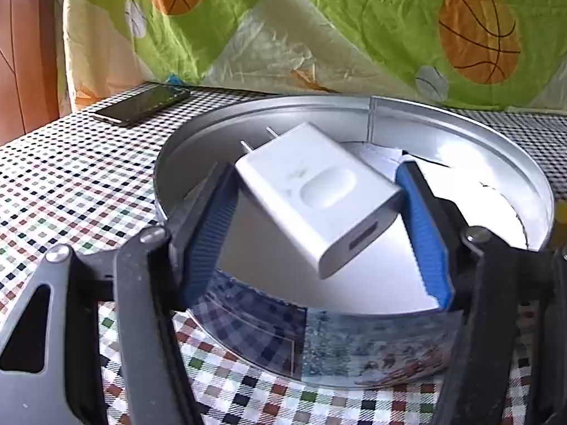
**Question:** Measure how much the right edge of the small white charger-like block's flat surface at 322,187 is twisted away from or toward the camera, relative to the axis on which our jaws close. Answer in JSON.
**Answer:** {"direction": "toward", "degrees": 5}

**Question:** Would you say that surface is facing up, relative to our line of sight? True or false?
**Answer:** true

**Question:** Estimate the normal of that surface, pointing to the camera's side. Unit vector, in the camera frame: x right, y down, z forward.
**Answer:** x=-0.13, y=-0.51, z=-0.85

